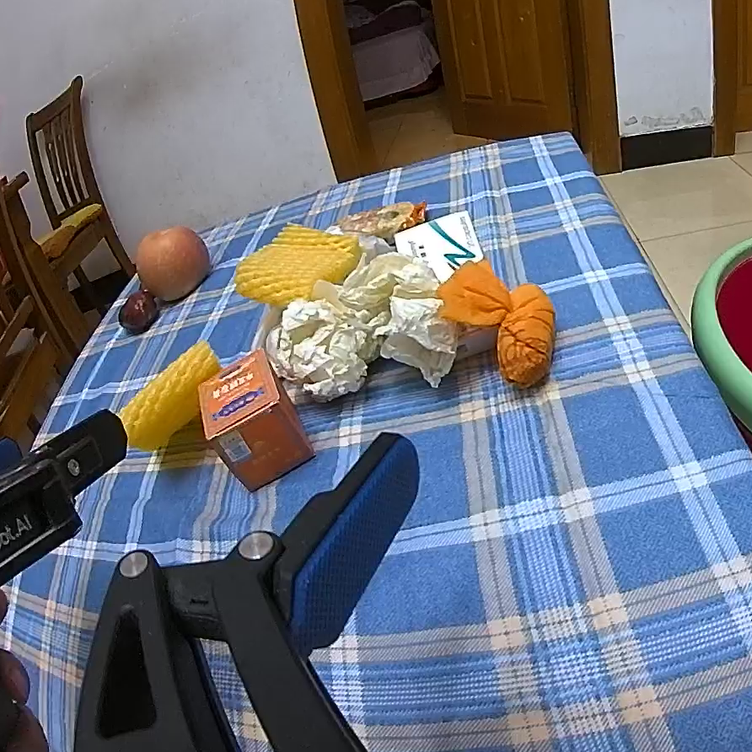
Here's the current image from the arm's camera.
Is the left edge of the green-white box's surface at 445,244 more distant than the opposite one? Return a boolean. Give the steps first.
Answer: Normal (right, down, forward): (-0.33, -0.41, -0.85)
Result: true
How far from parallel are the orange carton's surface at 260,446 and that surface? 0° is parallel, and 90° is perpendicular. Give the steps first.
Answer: Normal (right, down, forward): (0.32, 0.53, -0.79)
Other normal: (-0.33, -0.41, -0.85)
Result: 70°
